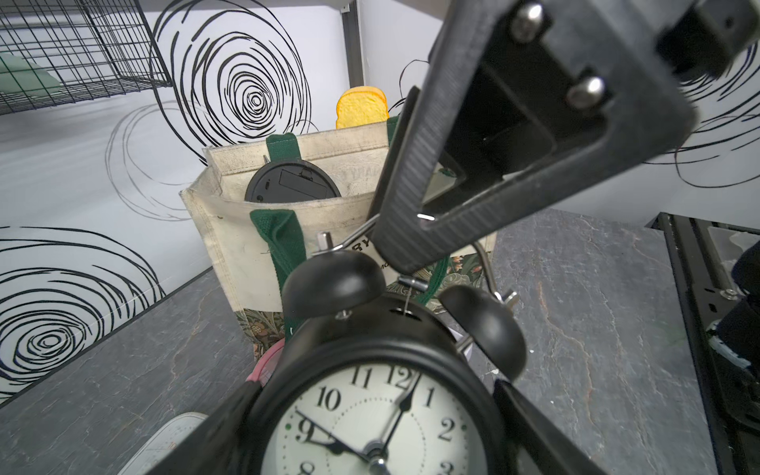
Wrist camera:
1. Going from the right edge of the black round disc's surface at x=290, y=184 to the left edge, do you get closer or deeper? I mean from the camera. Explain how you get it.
Normal (right, down, forward): x=0.59, y=-0.15, z=-0.79
Result: closer
